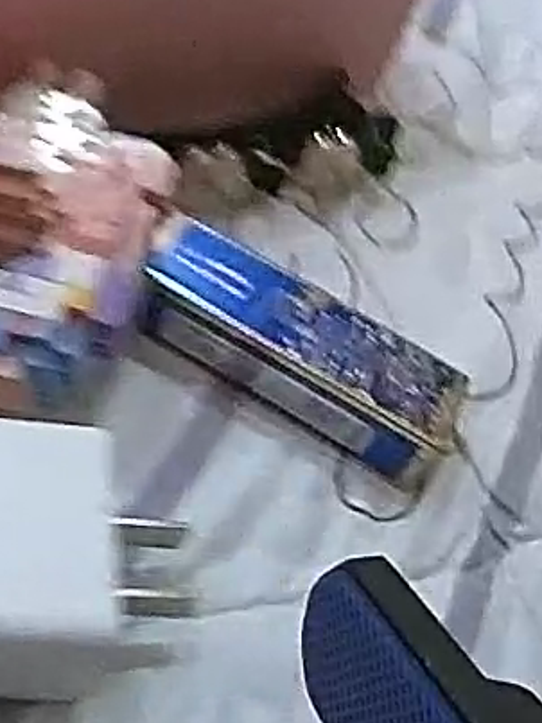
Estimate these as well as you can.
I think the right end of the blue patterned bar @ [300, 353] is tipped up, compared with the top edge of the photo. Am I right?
no
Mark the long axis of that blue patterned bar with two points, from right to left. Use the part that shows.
[453, 448] and [144, 260]
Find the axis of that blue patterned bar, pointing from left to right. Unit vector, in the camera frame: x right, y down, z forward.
x=0.86, y=0.51, z=-0.01
